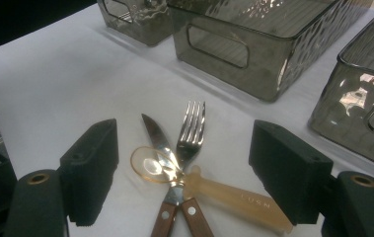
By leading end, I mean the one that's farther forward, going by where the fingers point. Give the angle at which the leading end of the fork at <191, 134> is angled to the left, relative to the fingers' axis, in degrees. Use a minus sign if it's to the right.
-19
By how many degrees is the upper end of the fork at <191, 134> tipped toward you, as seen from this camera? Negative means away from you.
-35
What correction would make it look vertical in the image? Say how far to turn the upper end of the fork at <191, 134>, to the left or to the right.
turn it to the left by 14 deg
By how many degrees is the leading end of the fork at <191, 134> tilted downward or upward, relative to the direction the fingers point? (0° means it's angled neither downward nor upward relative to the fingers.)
upward by 34 deg
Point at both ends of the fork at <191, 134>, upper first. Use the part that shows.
<199, 101> and <182, 169>
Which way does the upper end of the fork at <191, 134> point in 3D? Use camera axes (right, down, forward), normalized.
x=0.21, y=-0.76, z=0.62
